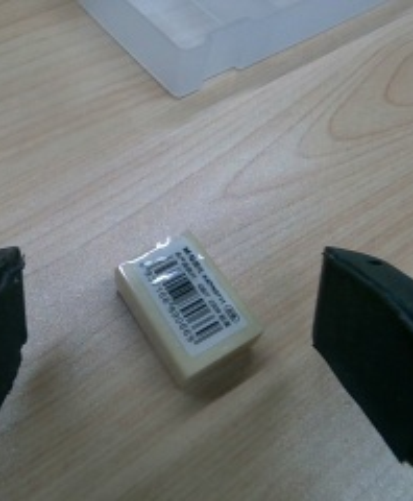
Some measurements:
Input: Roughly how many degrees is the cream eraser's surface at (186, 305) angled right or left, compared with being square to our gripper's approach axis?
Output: 1° right
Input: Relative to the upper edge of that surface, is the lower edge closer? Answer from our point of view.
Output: Yes
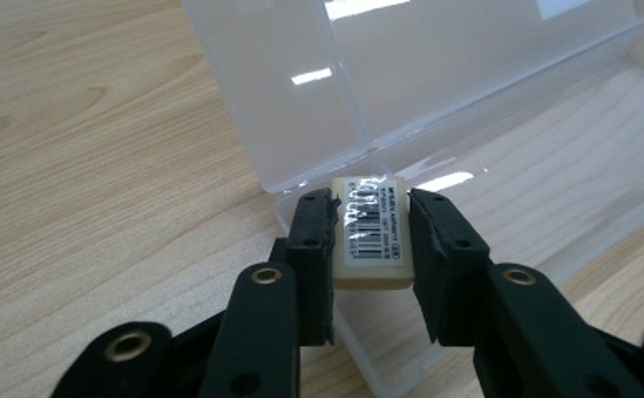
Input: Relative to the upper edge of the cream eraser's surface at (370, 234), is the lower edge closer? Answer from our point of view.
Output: Yes
